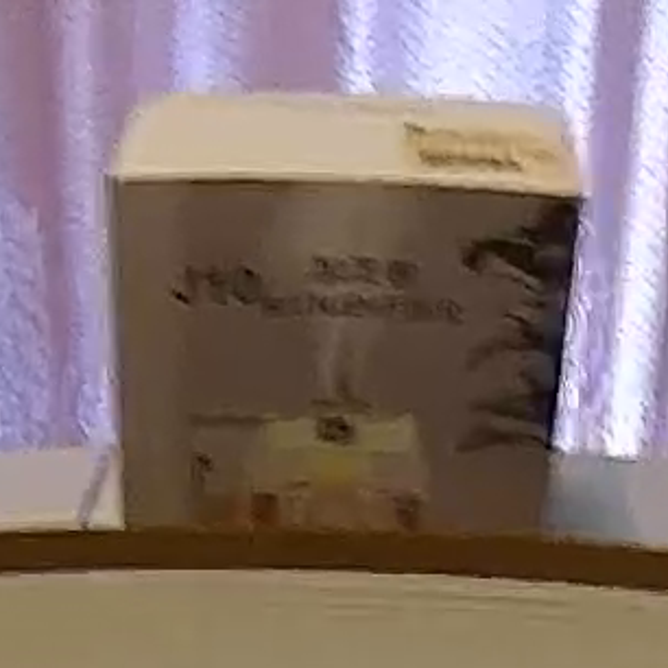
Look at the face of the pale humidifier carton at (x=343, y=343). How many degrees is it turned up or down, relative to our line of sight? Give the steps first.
Normal (right, down, forward): [-0.03, 0.33, -0.94]
Result: 19° down.
